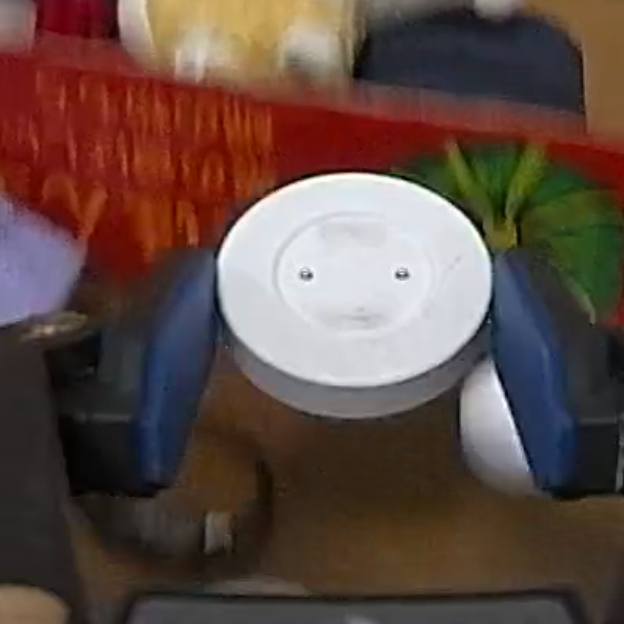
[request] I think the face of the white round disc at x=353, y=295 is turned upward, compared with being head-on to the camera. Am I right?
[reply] yep
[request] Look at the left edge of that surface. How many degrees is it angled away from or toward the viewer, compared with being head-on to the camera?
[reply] toward by 2 degrees
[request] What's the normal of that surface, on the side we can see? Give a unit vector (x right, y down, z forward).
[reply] (0.00, -0.55, -0.84)
